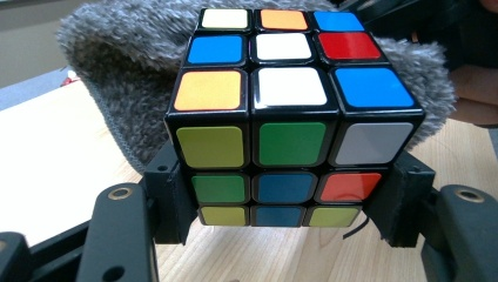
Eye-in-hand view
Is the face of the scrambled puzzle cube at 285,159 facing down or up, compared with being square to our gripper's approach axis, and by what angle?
27° down
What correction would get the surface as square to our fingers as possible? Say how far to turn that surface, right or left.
0°
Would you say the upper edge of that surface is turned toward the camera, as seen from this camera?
Yes
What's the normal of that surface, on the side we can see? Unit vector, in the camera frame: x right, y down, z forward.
[0.00, 0.70, -0.71]
